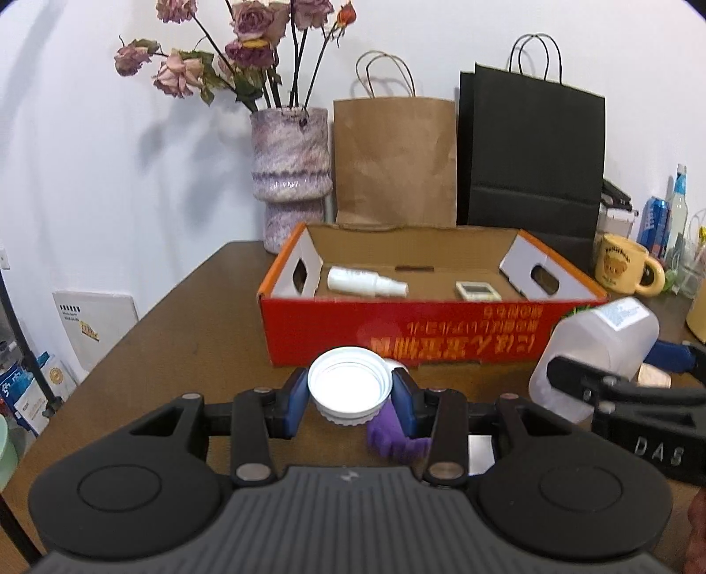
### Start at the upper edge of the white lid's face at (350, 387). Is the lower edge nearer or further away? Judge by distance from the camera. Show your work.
Normal (right, down, forward): [0.08, -0.77, -0.63]
Result: Nearer

